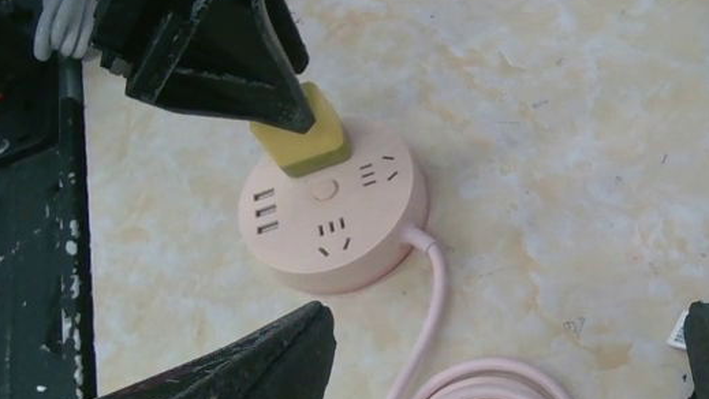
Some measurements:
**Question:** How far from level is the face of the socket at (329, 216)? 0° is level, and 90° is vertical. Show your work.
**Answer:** Normal (right, down, forward): [-0.37, -0.50, -0.78]
Up: [-0.37, -0.51, -0.78]
Result: 0 degrees

